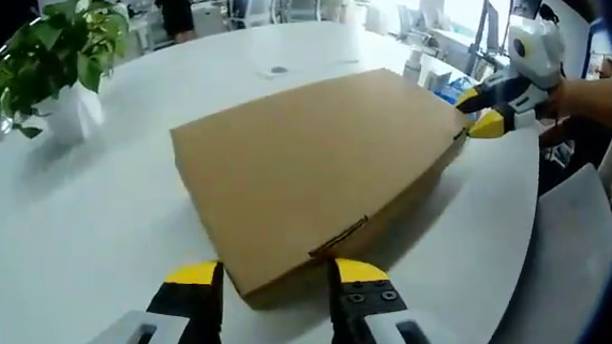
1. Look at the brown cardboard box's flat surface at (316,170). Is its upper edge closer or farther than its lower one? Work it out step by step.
Normal (right, down, forward): (0.07, -0.68, -0.73)
Result: Farther
